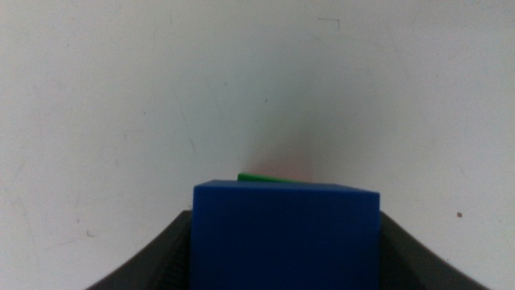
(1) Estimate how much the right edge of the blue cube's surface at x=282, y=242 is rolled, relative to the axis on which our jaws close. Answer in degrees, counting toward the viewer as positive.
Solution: -2
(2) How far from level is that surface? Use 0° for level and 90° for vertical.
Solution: 2 degrees
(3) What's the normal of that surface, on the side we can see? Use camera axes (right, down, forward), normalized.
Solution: (0.04, -0.10, -0.99)
